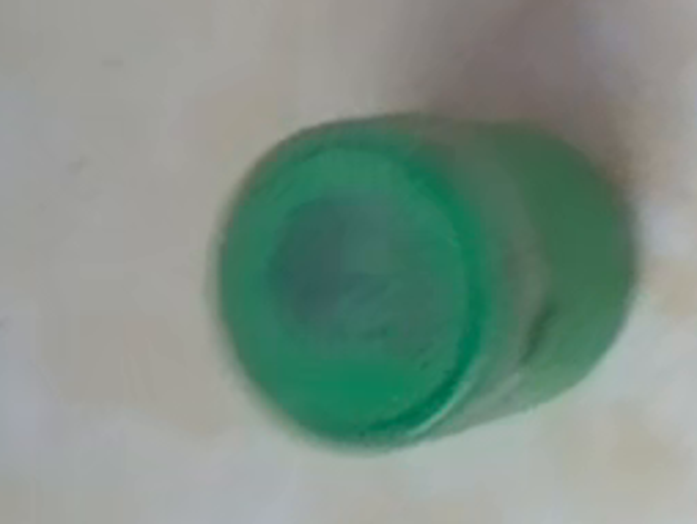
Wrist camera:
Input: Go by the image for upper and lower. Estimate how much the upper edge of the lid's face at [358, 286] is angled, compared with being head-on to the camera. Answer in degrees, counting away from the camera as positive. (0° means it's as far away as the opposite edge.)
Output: -7
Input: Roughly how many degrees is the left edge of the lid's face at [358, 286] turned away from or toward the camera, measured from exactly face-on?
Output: away by 32°
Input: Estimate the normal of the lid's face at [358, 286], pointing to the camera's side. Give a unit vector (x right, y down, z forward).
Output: (-0.53, 0.09, -0.84)
